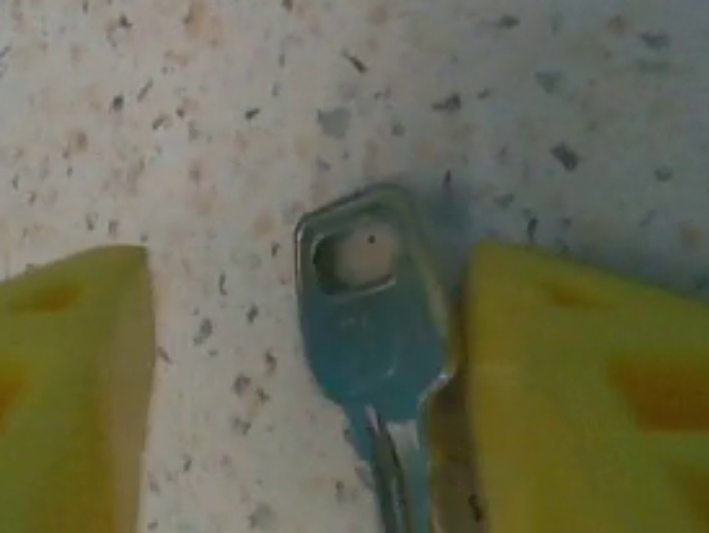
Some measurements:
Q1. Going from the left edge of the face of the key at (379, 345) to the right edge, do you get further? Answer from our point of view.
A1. nope

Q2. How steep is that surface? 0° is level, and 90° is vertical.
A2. 1 degree

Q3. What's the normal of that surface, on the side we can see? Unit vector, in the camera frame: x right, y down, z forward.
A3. [-0.55, 0.04, -0.83]

